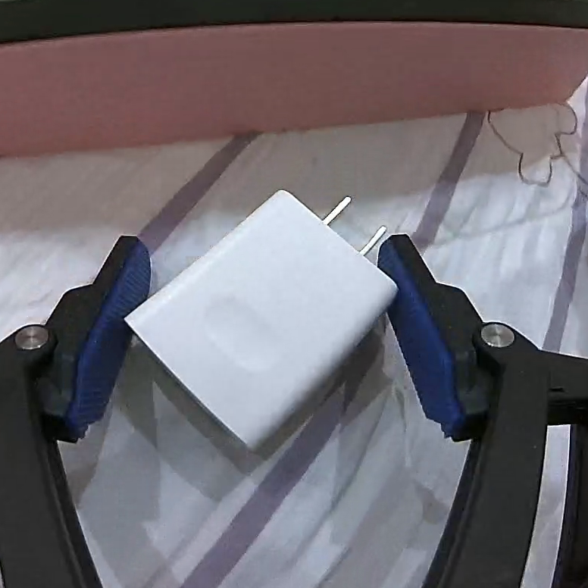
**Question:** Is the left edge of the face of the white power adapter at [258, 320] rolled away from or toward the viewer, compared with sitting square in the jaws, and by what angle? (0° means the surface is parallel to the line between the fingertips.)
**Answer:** 5° toward the viewer

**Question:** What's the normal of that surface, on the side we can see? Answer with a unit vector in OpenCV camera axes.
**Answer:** x=0.17, y=-0.26, z=-0.95

